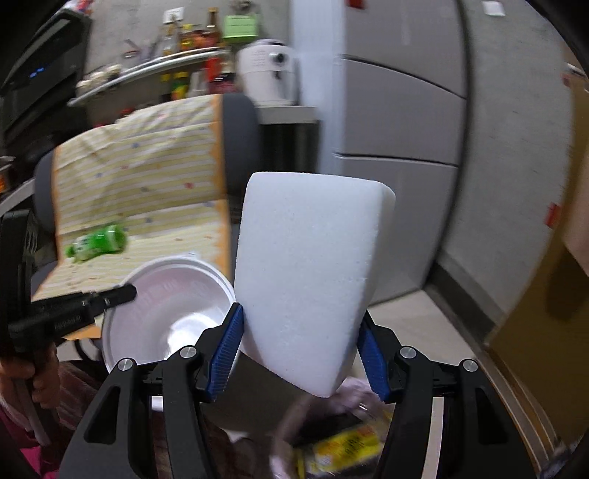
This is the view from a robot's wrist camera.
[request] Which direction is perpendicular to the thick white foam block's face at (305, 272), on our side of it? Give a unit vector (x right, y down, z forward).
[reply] (-0.51, 0.02, -0.86)
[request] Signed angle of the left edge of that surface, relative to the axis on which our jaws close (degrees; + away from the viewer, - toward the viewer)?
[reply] 30
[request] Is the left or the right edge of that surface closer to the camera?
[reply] The right edge.
